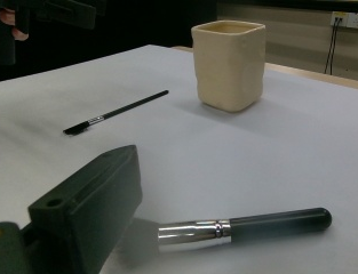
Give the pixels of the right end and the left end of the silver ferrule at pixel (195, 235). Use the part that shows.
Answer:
(230, 230) and (158, 240)
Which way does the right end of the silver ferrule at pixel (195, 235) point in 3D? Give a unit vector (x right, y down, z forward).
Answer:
[0.98, -0.11, -0.14]
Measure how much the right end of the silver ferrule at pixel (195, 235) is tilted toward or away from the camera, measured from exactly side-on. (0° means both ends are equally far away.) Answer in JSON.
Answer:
{"direction": "toward", "degrees": 6}
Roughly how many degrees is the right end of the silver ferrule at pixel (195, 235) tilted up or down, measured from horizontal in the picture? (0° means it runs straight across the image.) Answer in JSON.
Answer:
{"direction": "up", "degrees": 8}
